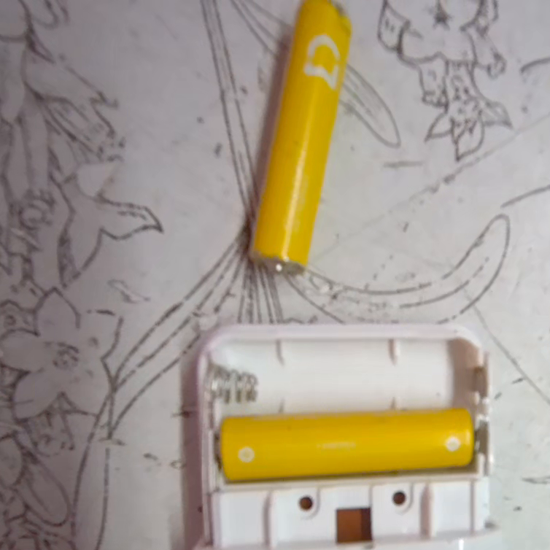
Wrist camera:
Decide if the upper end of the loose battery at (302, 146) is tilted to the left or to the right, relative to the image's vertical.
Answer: right
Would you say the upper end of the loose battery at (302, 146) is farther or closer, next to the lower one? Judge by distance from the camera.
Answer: farther
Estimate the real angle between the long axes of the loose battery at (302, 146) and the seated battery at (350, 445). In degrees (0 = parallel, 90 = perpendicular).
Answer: 74 degrees
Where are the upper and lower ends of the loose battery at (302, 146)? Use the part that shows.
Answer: (331, 1) and (277, 268)
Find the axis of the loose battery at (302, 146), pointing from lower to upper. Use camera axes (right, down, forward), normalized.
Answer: (0.24, -0.96, 0.17)
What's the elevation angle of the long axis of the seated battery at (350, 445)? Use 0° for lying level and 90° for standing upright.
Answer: 1 degree
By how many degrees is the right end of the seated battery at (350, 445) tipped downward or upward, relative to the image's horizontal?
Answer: up by 4 degrees
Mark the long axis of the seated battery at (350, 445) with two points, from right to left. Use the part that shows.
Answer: (475, 437) and (218, 454)
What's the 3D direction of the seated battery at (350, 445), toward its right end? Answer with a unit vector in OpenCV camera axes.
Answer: (0.99, -0.05, -0.09)
